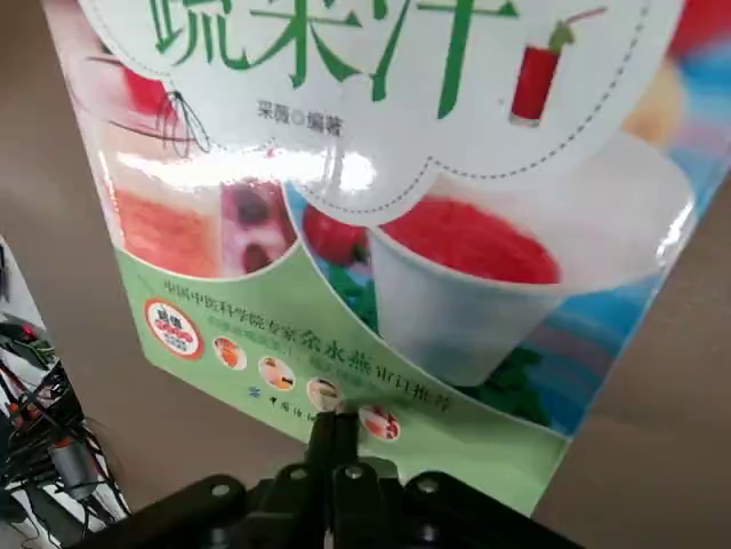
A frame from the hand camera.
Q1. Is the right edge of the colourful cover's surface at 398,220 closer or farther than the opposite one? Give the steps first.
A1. Normal (right, down, forward): x=-0.41, y=0.45, z=-0.80
Result: closer

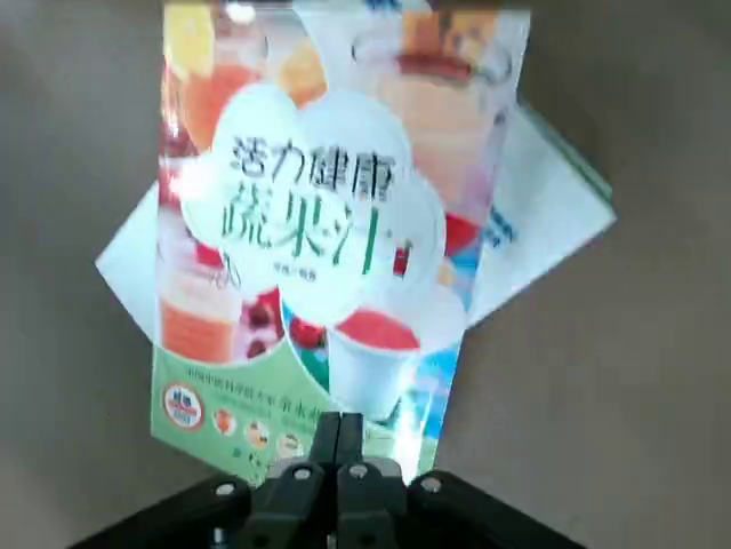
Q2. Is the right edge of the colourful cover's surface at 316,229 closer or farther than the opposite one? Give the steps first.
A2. Normal (right, down, forward): x=-0.33, y=0.19, z=-0.92
Result: closer

